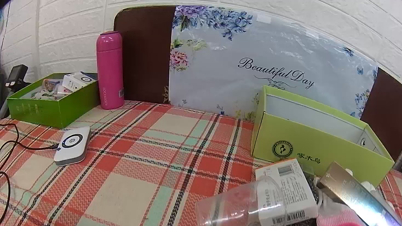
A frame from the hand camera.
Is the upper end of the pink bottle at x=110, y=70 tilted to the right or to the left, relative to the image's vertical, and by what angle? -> 4° to the left
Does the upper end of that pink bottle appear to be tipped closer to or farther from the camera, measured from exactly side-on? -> closer to the camera
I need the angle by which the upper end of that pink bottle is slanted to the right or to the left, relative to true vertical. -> 2° to the left
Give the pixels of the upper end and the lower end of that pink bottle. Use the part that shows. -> x=108, y=31 and x=113, y=109
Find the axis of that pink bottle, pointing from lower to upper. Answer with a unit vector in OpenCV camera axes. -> (0.09, -0.89, -0.44)
